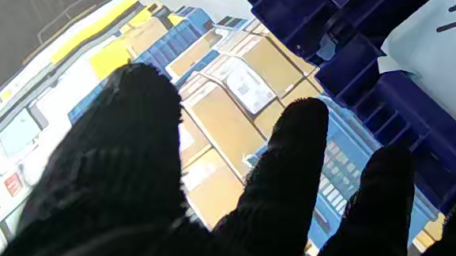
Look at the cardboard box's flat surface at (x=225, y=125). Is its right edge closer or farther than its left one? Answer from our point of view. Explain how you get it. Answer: Normal (right, down, forward): x=-0.40, y=-0.26, z=-0.88
Result: closer
